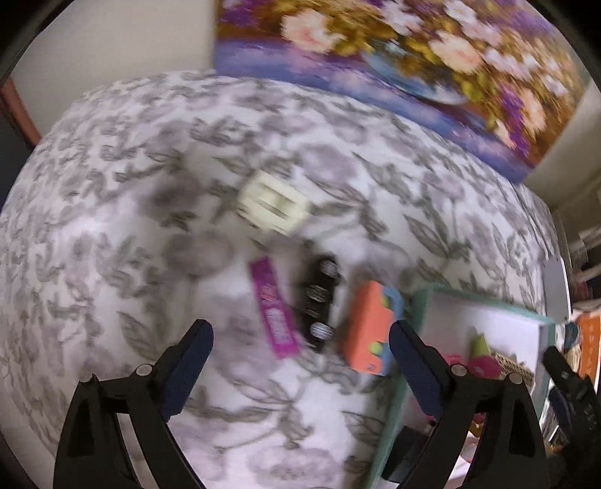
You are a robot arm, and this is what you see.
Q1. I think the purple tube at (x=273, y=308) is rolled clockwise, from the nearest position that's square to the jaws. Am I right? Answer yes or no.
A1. no

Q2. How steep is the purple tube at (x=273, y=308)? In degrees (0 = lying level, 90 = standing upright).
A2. 1 degree

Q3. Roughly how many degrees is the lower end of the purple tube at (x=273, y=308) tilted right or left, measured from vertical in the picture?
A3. right by 17 degrees

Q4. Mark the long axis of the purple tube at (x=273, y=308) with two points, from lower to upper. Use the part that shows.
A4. (x=289, y=357) and (x=258, y=258)

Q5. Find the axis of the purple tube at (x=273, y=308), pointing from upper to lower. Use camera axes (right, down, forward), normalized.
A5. (0.31, 0.89, -0.33)

